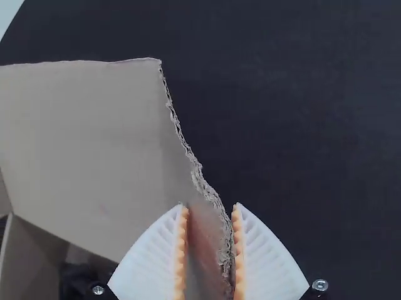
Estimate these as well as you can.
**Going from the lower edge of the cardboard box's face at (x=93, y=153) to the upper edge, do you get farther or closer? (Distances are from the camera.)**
closer

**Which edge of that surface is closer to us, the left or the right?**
right

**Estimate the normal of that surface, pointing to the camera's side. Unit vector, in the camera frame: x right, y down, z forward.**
[-0.41, 0.37, -0.83]

